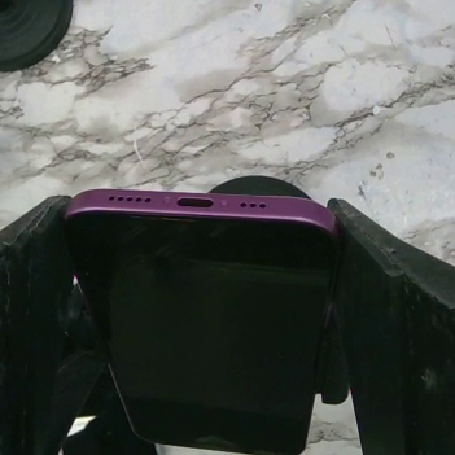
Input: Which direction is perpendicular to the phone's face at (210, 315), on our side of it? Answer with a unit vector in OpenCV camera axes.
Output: (-0.11, 0.69, -0.72)
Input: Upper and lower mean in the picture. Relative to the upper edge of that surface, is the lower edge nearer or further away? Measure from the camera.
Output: further away
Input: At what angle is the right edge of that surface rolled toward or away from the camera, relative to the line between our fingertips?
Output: toward by 7 degrees
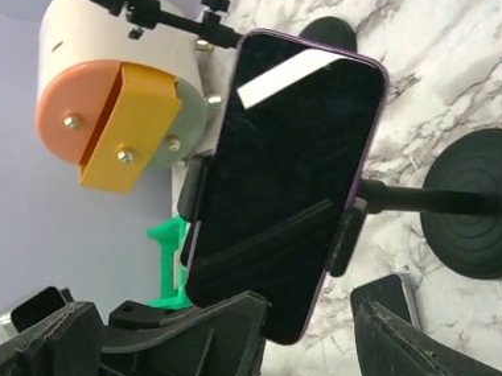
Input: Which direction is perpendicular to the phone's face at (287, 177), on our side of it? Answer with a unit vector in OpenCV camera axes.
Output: (-0.34, 0.23, -0.91)
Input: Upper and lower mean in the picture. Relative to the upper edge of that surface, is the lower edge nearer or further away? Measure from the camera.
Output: further away
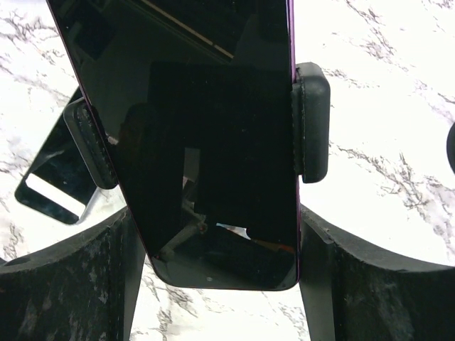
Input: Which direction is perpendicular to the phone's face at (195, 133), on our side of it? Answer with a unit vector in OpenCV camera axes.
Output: (-0.08, 0.45, -0.89)
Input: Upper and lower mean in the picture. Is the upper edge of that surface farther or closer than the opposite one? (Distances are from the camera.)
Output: closer
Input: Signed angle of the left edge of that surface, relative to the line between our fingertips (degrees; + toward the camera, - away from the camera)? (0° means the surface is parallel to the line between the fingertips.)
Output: -4
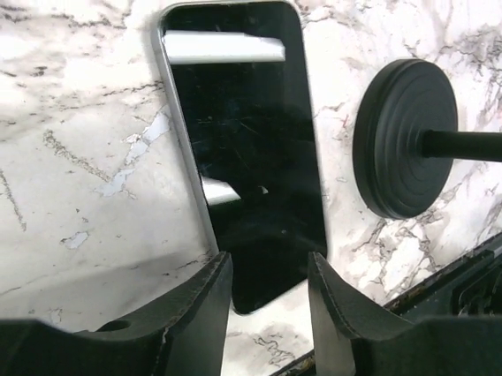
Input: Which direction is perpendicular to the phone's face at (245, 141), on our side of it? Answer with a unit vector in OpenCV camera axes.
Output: (0.53, 0.15, -0.83)
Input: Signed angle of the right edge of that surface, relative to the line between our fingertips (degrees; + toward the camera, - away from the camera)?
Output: -38
